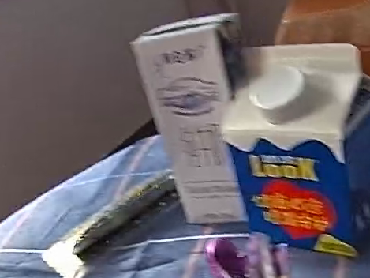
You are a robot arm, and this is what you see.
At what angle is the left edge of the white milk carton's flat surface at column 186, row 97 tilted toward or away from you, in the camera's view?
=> 26 deg away from me
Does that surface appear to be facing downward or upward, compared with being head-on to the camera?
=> downward
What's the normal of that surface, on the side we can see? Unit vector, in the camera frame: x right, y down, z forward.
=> x=-0.40, y=0.44, z=-0.80
